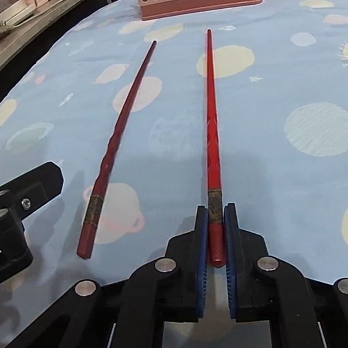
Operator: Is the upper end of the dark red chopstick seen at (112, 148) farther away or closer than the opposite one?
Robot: Farther away.
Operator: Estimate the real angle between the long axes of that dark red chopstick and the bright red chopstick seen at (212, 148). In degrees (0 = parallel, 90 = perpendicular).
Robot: 4°.
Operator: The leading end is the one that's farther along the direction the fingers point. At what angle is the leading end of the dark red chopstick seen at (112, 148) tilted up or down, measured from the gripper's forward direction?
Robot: 36° up.
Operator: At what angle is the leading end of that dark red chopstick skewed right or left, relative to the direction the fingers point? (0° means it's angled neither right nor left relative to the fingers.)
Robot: 1° right.
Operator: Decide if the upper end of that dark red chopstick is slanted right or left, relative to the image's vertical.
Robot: Right.
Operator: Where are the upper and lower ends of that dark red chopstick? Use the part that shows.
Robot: (155, 41) and (83, 259)
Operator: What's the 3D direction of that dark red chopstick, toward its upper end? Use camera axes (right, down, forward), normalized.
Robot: (0.11, -0.83, 0.55)
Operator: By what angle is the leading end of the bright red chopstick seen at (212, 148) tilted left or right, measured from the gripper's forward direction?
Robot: 3° left.
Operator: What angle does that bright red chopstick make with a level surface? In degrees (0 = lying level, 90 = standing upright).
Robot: 1°.
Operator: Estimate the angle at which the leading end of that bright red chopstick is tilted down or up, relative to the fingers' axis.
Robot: 34° up.
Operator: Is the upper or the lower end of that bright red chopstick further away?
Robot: Upper.
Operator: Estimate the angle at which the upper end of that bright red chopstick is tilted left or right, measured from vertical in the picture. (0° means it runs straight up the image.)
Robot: 2° left.
